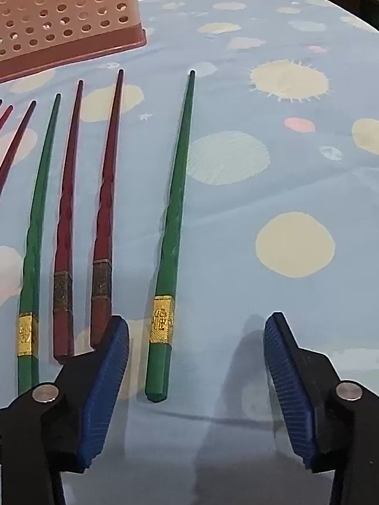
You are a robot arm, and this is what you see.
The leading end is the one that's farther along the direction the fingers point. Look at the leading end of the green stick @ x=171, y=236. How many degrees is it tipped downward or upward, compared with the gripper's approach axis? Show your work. Ends: upper x=192, y=71; lower x=155, y=402
Axis, lower to upper (right, down, forward): (0.05, -0.80, 0.60)
Fingers: (0.02, -0.30, 0.95)
Result: up by 35 degrees
